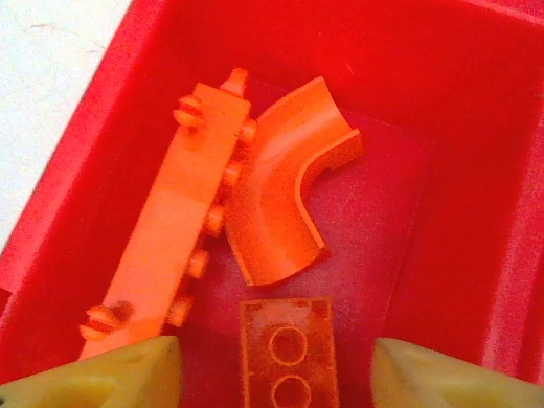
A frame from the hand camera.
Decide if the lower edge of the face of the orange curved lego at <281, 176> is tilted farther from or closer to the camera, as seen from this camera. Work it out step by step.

Normal (right, down, forward): x=0.09, y=-0.23, z=-0.97
Result: Closer.

